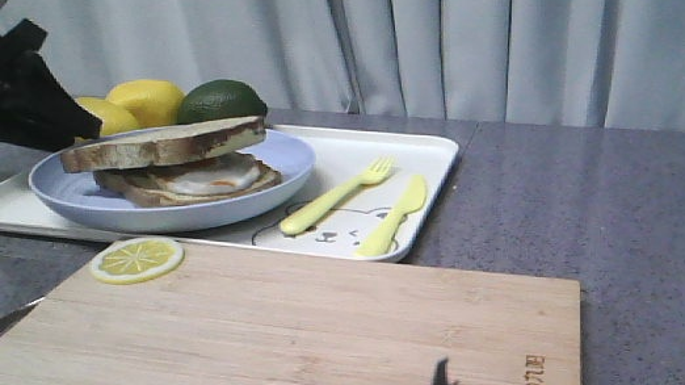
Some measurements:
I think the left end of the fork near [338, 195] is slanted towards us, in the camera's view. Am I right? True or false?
true
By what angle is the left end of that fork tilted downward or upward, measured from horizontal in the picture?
33 degrees down
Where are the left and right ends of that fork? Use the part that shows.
[281, 231] and [393, 159]
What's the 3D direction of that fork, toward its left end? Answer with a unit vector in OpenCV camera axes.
x=-0.55, y=0.36, z=-0.76
